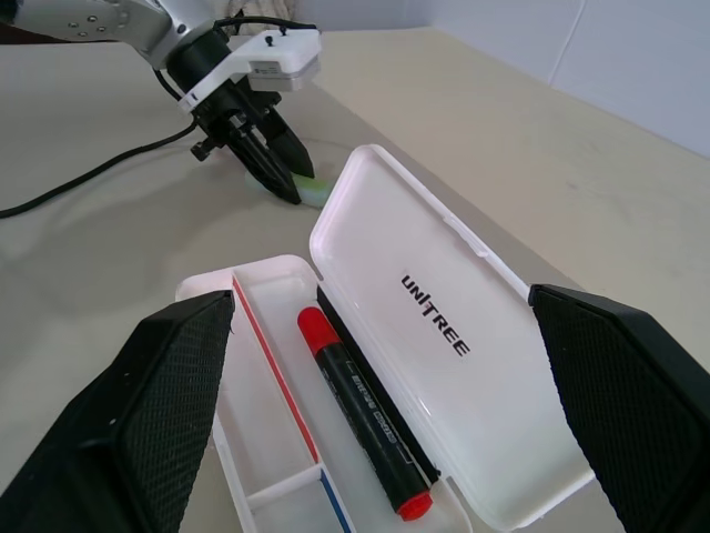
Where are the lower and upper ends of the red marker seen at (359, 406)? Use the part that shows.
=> (422, 515) and (304, 309)
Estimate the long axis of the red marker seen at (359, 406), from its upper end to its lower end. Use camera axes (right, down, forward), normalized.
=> x=0.47, y=0.65, z=-0.59
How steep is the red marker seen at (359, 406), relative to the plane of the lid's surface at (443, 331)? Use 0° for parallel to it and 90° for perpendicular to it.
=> 2°
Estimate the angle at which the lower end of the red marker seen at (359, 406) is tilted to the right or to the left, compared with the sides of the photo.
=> 30° to the right
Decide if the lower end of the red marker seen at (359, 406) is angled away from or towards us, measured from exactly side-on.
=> Towards us
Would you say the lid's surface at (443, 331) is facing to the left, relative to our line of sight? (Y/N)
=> Y
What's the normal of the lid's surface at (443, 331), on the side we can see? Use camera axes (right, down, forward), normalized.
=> x=-0.74, y=-0.01, z=-0.67
